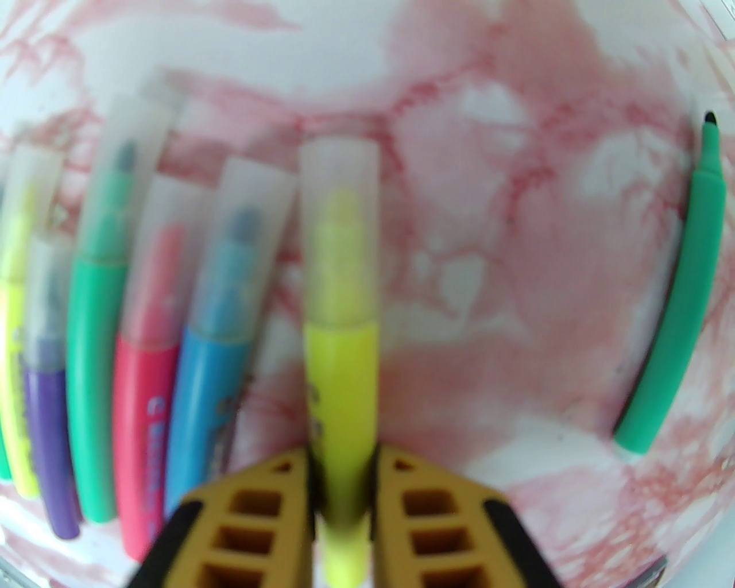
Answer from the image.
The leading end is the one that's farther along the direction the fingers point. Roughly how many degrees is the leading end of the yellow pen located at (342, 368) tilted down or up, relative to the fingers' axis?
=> 72° up.
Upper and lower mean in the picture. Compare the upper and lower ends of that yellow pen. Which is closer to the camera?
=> Upper.
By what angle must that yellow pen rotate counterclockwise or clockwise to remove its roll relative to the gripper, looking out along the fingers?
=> Turn it 1° counterclockwise.
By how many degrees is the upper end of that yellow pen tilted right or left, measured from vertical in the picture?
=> 0°.
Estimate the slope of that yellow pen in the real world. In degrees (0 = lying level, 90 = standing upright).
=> 3°.
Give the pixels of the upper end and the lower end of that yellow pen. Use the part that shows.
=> (342, 137) and (342, 587)
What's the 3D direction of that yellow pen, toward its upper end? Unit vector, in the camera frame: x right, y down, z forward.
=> [0.01, -0.98, -0.20]
